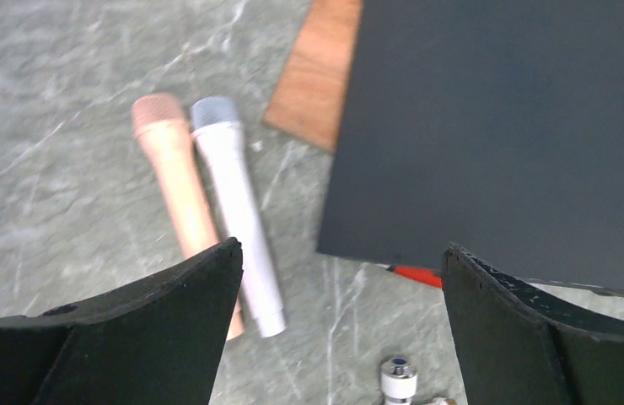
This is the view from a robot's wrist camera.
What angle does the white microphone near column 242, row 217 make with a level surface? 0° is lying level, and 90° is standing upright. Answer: 5°
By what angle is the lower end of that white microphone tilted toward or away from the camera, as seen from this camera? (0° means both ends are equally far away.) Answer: 0°
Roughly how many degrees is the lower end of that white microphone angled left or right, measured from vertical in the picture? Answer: right by 16°
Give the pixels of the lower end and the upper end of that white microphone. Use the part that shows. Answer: column 275, row 334 and column 209, row 97
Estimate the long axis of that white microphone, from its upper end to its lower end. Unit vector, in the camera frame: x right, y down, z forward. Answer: (0.26, 0.97, 0.01)
